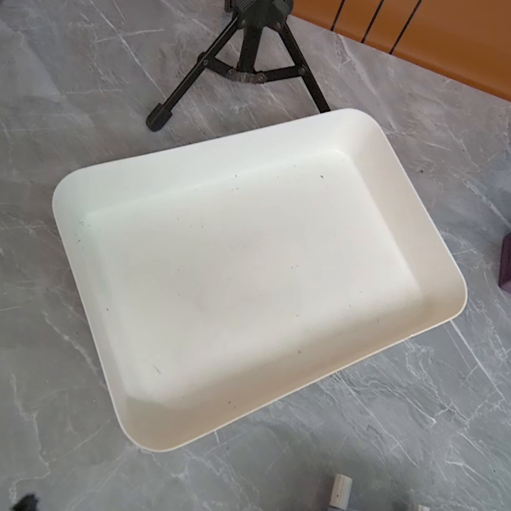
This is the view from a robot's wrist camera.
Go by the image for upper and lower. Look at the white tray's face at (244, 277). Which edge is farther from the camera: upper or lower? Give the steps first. Normal (right, down, forward): x=0.20, y=-0.43, z=-0.88
Result: Upper.
